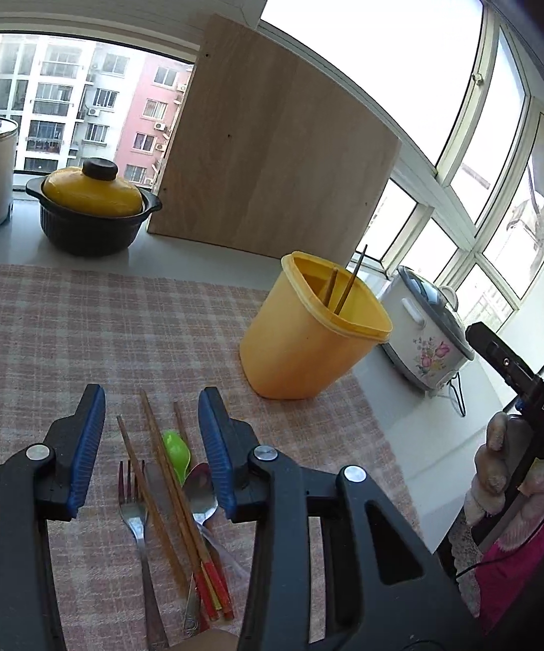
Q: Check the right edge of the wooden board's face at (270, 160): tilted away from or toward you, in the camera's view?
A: Away.
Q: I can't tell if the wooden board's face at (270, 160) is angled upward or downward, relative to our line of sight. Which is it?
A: Down.
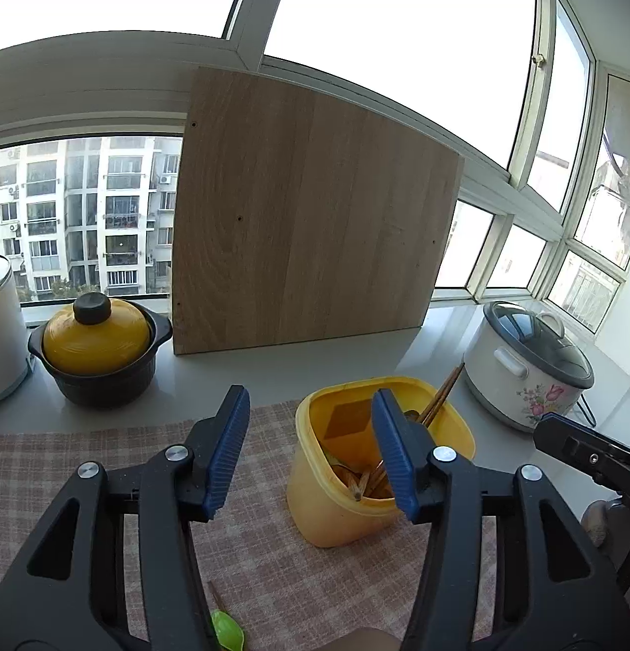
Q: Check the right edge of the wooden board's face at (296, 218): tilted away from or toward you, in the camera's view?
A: Away.
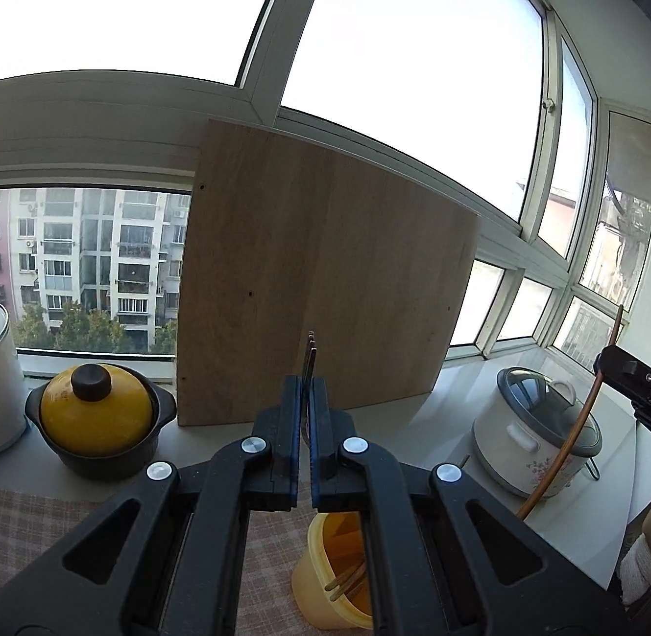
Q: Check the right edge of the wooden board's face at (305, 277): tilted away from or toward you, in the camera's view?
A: Away.
